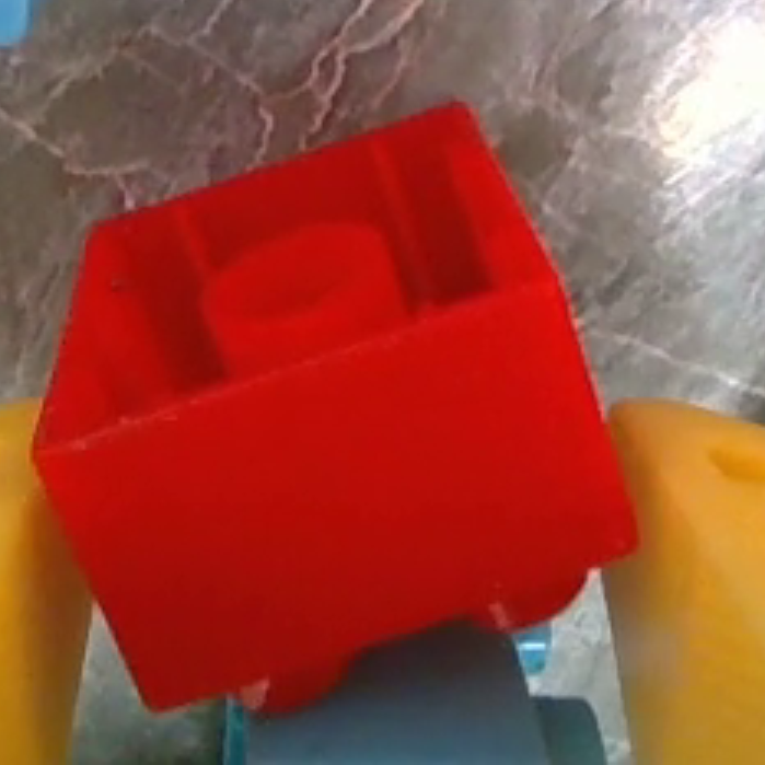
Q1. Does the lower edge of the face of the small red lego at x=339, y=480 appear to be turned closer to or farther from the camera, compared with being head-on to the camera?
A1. farther

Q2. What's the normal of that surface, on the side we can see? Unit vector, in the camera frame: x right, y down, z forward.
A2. x=0.11, y=0.49, z=-0.87

